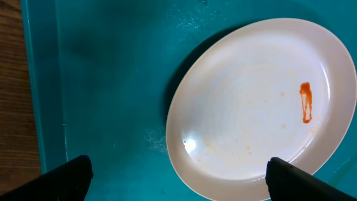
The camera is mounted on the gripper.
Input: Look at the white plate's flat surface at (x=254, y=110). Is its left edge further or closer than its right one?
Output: Closer.
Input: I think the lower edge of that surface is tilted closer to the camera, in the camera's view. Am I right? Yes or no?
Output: No.
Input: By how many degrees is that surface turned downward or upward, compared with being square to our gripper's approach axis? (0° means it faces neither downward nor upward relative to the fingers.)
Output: Up by 6°.
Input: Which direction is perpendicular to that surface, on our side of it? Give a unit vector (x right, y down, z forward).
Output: (0.15, 0.34, -0.93)
